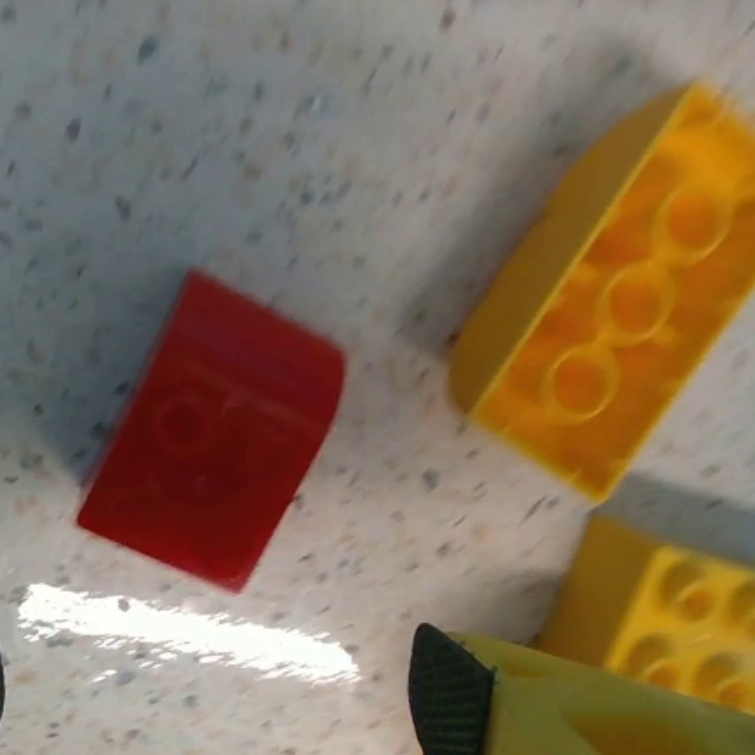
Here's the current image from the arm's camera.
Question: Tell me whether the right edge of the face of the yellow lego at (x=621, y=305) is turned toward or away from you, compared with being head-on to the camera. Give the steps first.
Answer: Normal (right, down, forward): (0.33, 0.14, -0.93)
Result: Away from me.

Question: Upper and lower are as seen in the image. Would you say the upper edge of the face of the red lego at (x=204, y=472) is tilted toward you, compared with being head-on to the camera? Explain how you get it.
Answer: Normal (right, down, forward): (0.44, 0.18, -0.88)
Result: Yes.

